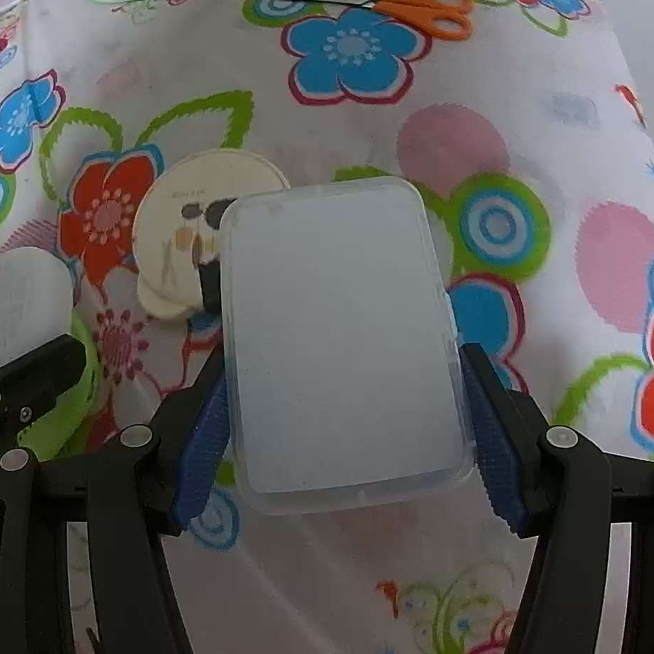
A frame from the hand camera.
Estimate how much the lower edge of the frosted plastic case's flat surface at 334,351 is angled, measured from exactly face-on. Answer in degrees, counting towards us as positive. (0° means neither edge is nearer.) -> 10
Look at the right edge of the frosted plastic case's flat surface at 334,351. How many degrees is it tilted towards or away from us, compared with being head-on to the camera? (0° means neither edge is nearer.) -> 4° towards
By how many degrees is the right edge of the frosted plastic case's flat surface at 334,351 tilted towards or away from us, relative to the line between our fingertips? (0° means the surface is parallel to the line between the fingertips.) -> 2° towards
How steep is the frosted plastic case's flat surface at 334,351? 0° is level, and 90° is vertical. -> 1°
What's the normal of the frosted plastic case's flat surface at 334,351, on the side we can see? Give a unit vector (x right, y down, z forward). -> (-0.08, -0.22, -0.97)
